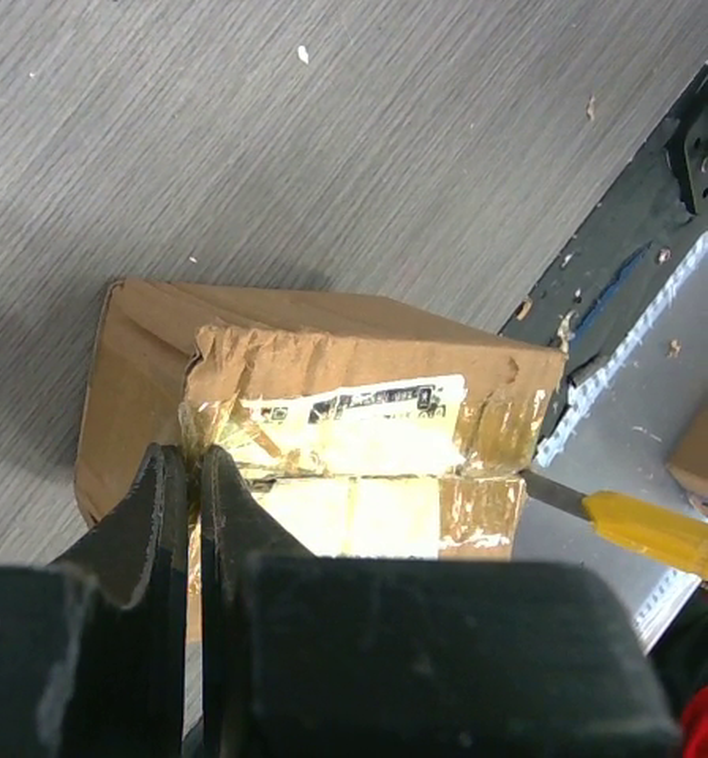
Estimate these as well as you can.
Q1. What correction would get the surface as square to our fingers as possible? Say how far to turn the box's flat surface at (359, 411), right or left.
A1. Turn it 27 degrees left

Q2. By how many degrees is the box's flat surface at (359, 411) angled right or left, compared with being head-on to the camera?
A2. 40 degrees right

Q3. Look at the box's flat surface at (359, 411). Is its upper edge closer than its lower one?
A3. Yes

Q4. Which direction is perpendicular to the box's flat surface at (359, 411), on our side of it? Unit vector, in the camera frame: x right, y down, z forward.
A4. (0.60, 0.31, -0.74)

